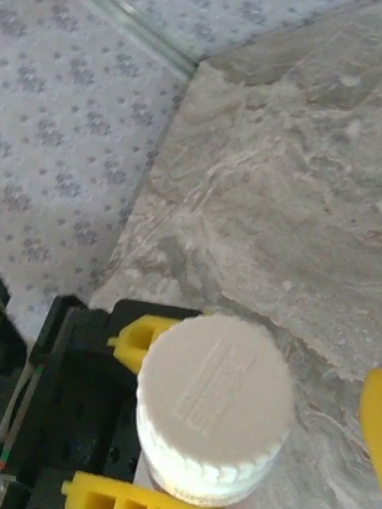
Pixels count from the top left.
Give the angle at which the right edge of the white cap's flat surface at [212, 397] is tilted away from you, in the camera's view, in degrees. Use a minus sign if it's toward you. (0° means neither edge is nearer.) 6
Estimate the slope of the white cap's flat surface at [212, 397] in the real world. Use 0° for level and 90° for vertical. 49°.
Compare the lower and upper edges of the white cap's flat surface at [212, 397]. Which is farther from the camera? The upper edge.
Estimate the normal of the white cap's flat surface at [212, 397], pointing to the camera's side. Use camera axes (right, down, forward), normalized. x=0.05, y=-0.54, z=-0.84
